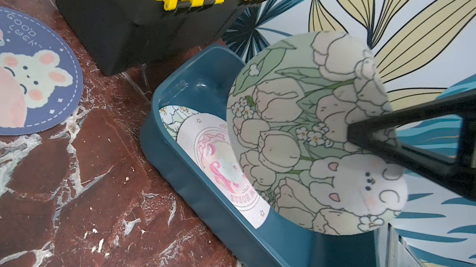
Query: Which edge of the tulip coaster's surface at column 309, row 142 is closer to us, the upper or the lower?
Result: Upper.
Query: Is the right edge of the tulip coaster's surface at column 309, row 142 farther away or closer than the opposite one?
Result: Closer.
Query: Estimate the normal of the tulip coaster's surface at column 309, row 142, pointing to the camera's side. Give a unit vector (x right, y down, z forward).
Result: [-0.40, 0.20, -0.90]
